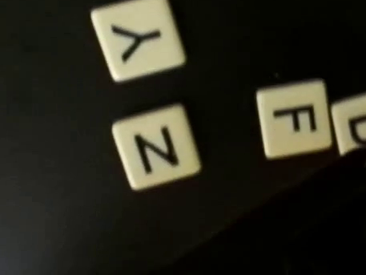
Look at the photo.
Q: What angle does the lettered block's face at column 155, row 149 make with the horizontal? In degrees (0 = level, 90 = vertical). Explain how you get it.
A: Normal (right, down, forward): [-0.07, 0.36, -0.93]
Up: [-0.08, 0.35, -0.93]
Result: 1°
